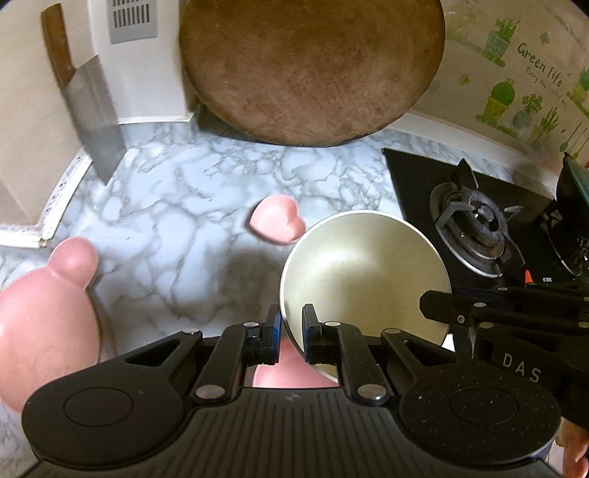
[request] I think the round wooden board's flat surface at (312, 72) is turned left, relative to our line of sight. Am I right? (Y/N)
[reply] N
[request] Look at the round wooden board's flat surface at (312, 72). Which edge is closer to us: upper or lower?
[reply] the upper edge
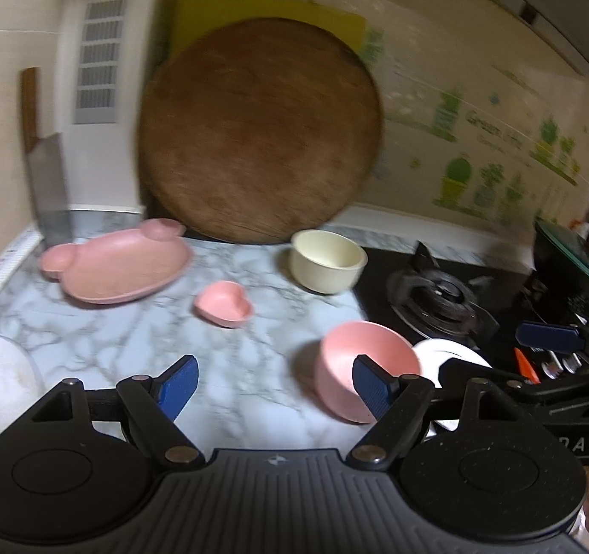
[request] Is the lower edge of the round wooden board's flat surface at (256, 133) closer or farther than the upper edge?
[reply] farther
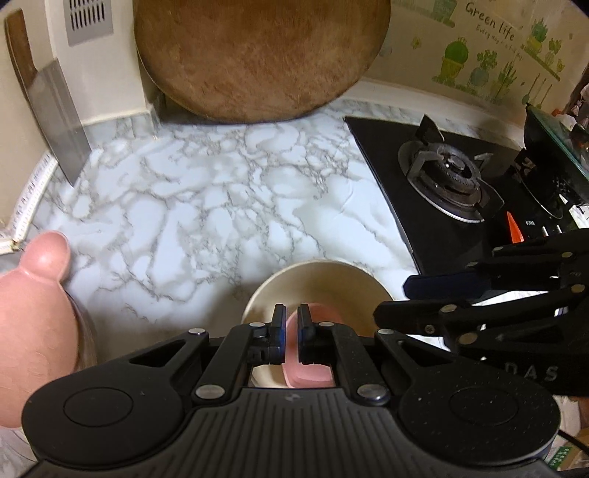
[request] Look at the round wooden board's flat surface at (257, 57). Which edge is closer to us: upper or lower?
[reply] the upper edge
